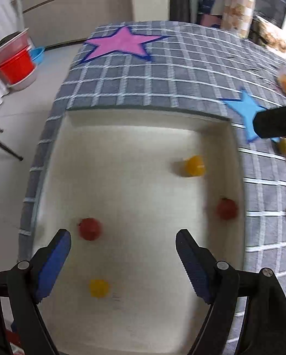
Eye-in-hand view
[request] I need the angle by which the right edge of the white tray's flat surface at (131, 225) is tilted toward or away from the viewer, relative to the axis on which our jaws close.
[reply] toward by 7 deg
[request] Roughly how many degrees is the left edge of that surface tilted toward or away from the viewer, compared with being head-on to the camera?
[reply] away by 3 deg
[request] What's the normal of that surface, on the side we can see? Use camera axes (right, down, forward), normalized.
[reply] [0.01, -0.34, -0.94]
